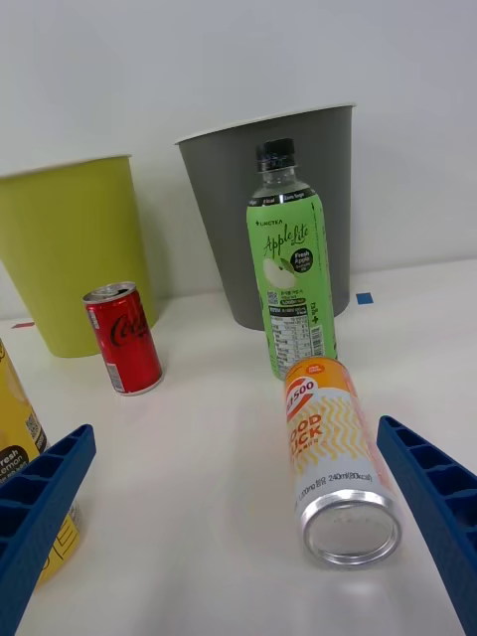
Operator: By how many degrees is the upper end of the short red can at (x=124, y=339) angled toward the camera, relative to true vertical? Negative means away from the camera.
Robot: 1
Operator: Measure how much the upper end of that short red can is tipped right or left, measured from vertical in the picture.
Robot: 18° left.
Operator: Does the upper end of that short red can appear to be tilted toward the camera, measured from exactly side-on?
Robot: Yes.
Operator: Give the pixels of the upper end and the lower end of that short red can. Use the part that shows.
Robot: (x=107, y=285) and (x=142, y=392)
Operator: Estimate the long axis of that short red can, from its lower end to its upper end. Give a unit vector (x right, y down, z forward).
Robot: x=-0.17, y=-0.90, z=-0.39
